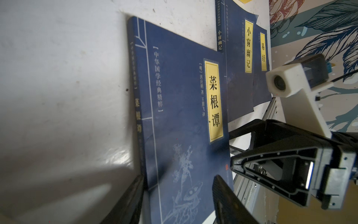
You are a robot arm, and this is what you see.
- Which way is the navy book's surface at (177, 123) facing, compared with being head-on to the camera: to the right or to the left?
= Right.
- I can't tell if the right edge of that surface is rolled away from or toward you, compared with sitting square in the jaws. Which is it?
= Away.
